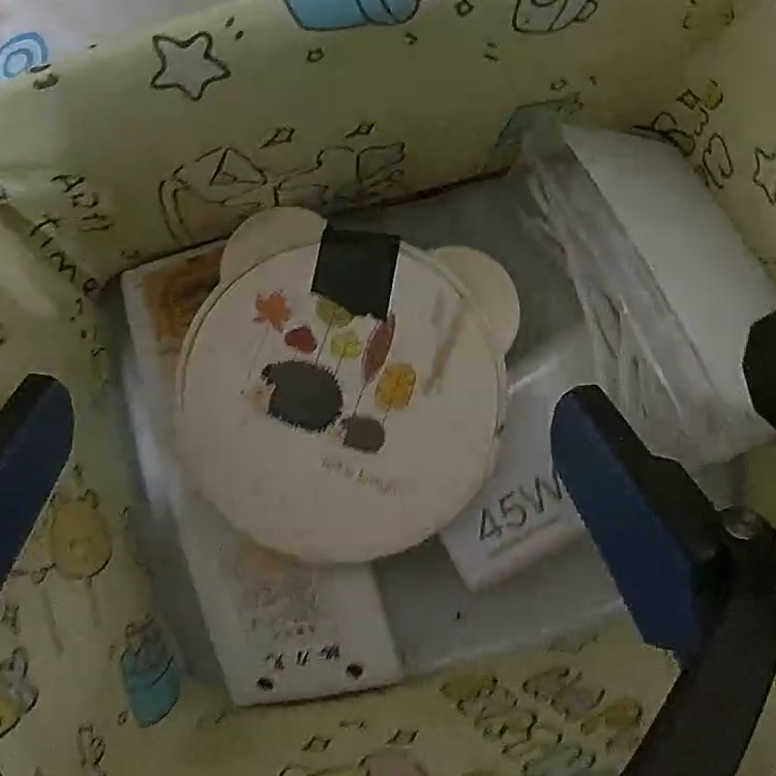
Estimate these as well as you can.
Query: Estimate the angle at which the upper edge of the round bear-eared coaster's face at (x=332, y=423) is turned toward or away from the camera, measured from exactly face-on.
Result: toward the camera by 3°
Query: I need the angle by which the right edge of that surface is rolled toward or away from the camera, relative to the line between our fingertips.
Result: toward the camera by 9°
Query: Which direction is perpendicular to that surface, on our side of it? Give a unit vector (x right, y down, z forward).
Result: (-0.01, 0.00, -1.00)
